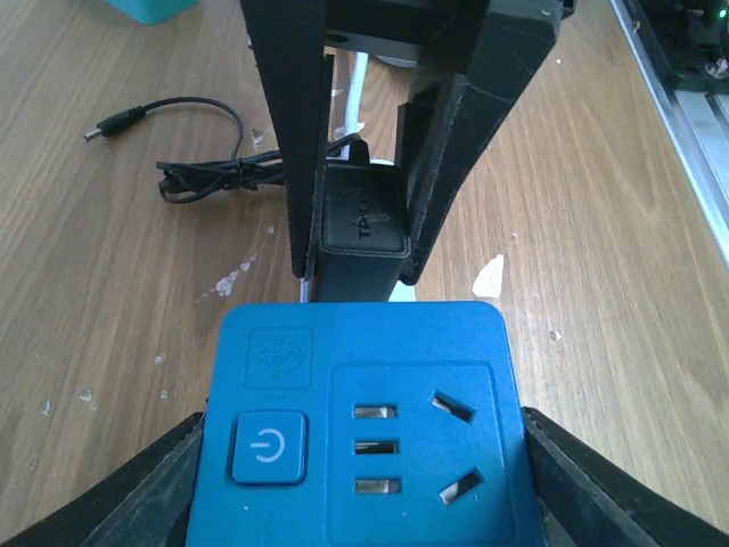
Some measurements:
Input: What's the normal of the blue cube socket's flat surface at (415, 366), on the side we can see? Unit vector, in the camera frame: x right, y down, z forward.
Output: x=0.01, y=-0.50, z=-0.87
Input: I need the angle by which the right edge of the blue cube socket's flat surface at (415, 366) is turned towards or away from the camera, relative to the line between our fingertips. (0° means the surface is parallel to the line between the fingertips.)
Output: away by 1°
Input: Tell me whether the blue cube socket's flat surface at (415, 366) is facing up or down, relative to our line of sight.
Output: up
